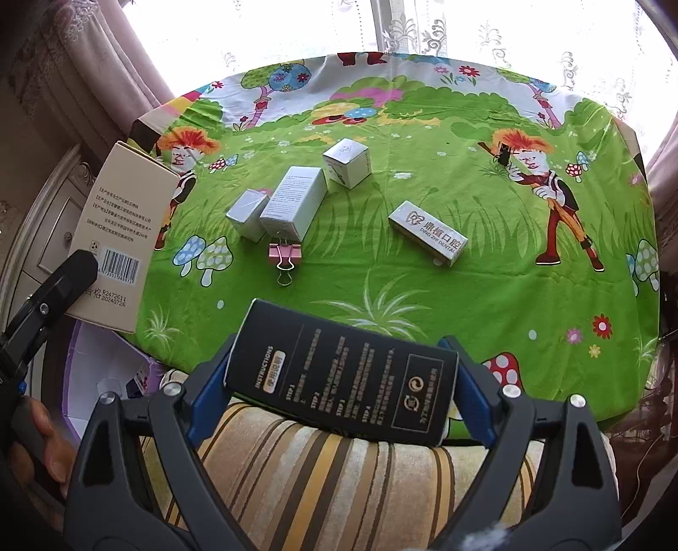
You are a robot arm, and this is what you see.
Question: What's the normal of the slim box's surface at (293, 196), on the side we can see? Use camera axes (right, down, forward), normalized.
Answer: (-0.17, -0.45, -0.88)

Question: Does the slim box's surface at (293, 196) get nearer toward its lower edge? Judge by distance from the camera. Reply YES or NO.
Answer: YES

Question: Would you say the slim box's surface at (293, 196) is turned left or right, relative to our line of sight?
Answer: Left.

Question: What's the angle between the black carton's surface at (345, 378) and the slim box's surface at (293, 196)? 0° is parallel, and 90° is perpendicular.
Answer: 8°.

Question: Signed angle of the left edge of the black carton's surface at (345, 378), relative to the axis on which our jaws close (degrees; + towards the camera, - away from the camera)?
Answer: -1

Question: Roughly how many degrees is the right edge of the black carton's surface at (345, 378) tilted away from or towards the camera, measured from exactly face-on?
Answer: 0°.

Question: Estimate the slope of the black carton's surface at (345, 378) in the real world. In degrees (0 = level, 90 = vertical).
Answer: 9°.

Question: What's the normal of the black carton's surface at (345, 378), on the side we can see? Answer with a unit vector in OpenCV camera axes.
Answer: (-0.03, -0.44, -0.90)

